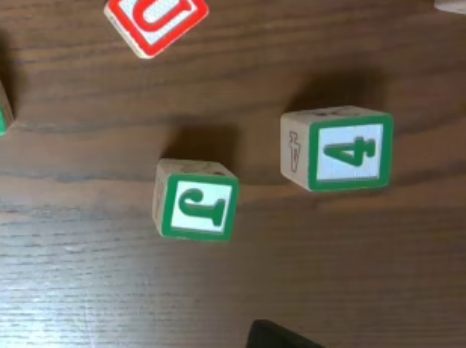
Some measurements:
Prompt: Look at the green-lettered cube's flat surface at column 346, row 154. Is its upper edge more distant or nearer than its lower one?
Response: nearer

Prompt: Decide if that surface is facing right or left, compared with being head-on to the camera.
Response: right

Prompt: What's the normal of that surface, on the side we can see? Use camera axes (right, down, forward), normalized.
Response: x=0.25, y=0.23, z=-0.94

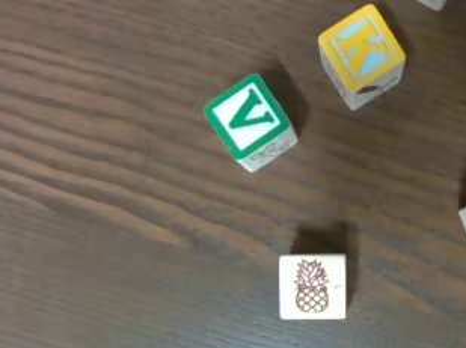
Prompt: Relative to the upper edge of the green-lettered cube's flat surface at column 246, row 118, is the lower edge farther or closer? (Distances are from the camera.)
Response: closer

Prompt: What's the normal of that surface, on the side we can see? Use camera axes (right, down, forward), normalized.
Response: x=-0.24, y=-0.17, z=-0.96

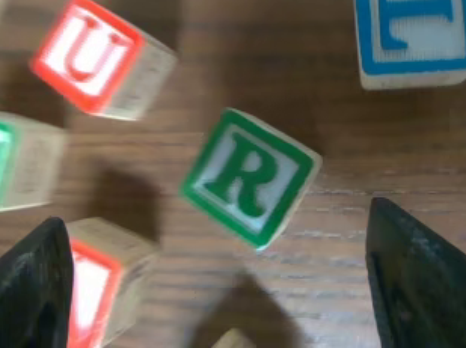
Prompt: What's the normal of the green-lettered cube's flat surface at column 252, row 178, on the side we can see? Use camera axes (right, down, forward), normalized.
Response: x=-0.24, y=0.02, z=-0.97

